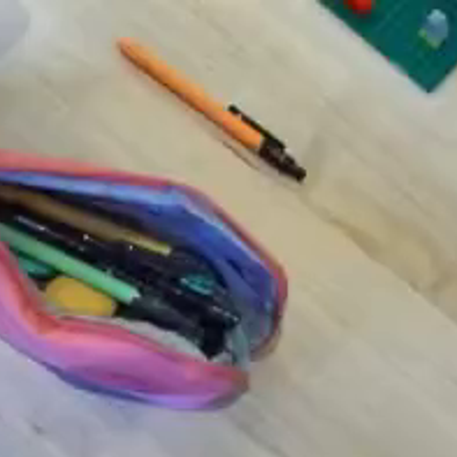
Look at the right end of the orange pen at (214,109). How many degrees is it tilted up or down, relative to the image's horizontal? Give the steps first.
Ends: right (306,174); left (118,41)
Result: 35° down
